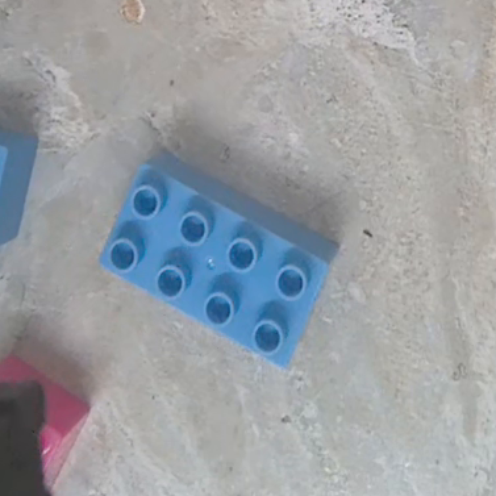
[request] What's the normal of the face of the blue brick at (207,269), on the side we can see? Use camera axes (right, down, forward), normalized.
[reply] x=-0.28, y=0.25, z=-0.93
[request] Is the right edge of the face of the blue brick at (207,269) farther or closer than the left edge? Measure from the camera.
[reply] closer
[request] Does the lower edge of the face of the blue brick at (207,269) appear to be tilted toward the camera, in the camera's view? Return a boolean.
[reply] false
